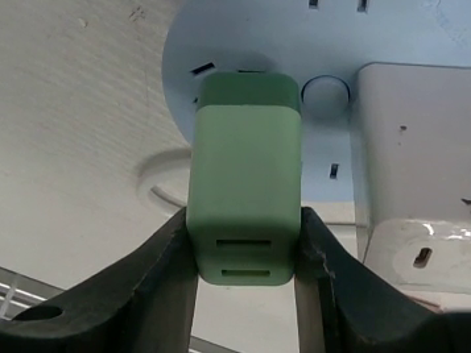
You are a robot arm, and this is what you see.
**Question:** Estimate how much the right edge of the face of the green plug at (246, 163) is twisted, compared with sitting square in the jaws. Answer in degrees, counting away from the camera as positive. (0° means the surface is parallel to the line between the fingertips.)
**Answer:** -2

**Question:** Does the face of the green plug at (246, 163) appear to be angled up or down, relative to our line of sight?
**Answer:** Up

